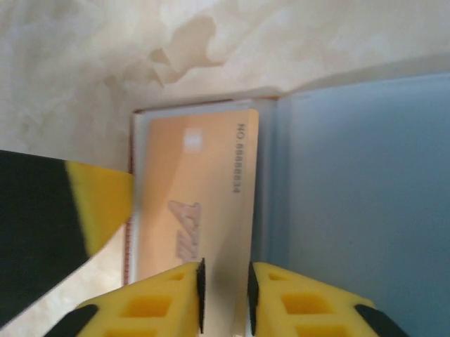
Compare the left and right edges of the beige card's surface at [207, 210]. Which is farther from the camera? Left.
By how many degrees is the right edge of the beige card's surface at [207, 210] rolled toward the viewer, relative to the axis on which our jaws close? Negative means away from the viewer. 32
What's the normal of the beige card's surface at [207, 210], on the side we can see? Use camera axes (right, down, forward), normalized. x=-0.53, y=-0.08, z=-0.84
